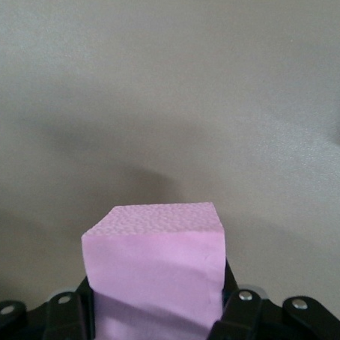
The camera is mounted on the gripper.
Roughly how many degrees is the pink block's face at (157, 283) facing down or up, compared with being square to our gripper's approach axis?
0°
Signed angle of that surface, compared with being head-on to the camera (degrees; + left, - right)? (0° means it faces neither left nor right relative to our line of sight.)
7
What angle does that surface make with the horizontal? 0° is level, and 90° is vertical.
3°
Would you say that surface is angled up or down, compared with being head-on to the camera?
down
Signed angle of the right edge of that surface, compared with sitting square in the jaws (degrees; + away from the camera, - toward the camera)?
-2
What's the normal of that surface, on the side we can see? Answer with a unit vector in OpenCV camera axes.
(-0.07, 0.14, -0.99)
